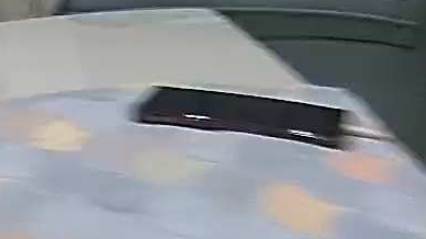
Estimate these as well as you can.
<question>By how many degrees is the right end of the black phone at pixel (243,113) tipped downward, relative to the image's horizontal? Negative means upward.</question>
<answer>7</answer>
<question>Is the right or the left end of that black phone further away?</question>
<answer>the left end</answer>
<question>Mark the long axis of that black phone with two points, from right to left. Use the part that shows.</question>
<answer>(350,130) and (134,102)</answer>
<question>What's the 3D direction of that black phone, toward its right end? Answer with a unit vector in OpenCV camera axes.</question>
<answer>(0.98, 0.09, -0.20)</answer>
